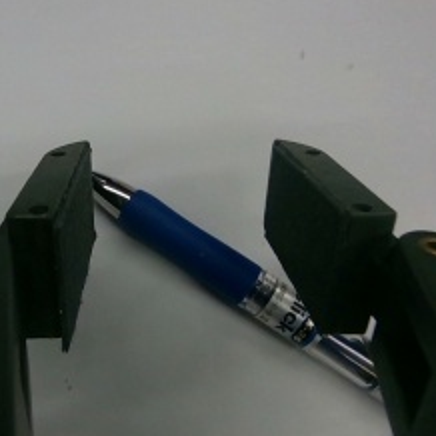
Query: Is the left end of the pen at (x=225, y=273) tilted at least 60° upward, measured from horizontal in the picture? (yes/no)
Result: no
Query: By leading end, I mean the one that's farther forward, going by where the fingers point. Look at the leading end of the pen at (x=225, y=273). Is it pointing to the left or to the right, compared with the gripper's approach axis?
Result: left
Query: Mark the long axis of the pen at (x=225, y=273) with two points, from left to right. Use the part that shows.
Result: (x=90, y=178) and (x=386, y=385)
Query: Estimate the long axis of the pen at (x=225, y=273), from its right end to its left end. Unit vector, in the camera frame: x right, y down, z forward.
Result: [-0.83, -0.56, 0.03]
